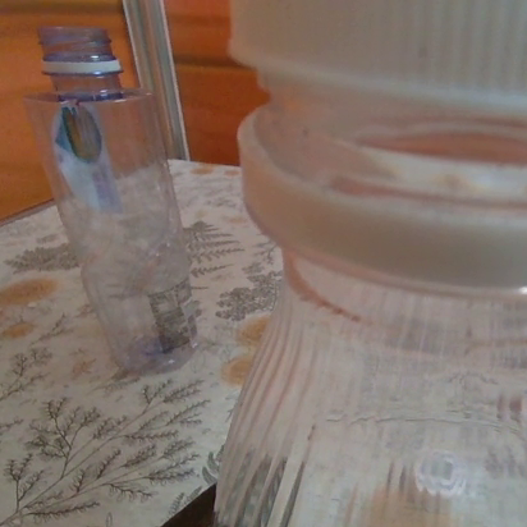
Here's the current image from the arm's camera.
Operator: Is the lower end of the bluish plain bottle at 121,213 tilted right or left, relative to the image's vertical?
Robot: Right.
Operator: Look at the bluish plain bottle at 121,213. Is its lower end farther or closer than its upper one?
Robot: Farther.
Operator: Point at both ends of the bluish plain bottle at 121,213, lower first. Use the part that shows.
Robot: 165,369 and 68,27
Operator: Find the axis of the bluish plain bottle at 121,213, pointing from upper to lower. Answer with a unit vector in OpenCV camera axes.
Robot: x=0.12, y=0.92, z=0.38
